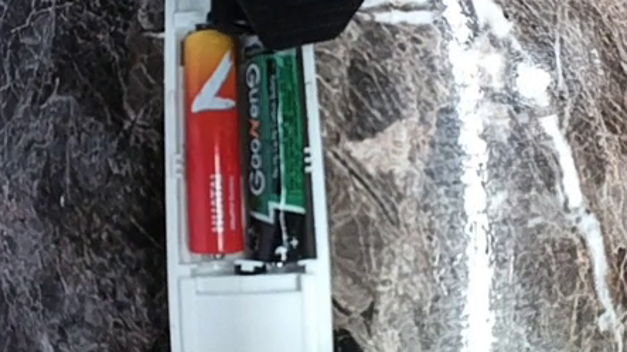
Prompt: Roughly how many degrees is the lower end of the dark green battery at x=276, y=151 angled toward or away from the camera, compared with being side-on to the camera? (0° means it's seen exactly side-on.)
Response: toward the camera by 9°

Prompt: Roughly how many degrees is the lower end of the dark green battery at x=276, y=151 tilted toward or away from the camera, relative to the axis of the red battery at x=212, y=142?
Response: toward the camera by 2°

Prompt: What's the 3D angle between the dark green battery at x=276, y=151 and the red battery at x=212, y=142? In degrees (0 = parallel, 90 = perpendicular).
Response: 4°

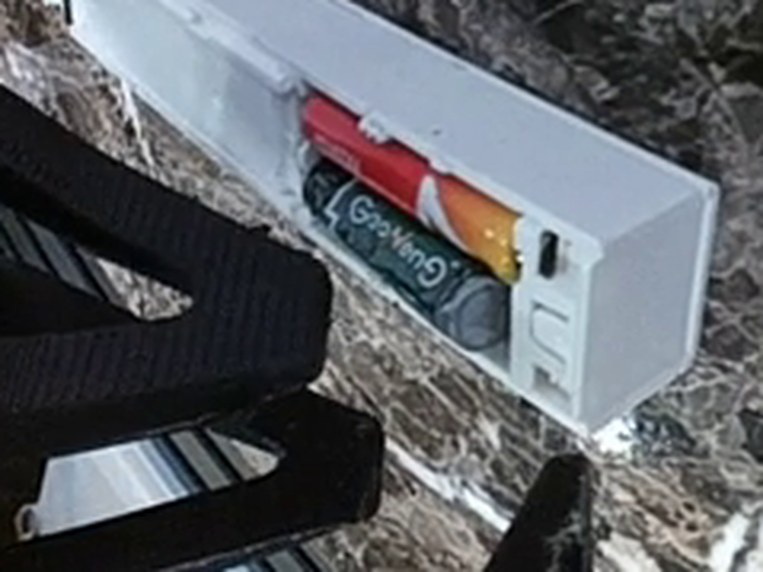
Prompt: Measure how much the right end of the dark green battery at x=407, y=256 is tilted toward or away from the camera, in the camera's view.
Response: toward the camera by 41°

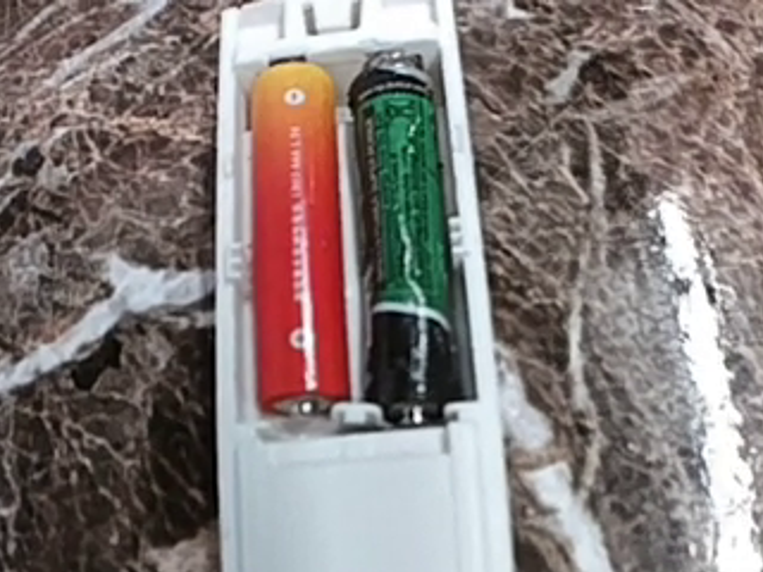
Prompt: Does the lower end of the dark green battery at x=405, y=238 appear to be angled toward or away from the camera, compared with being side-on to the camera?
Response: toward the camera

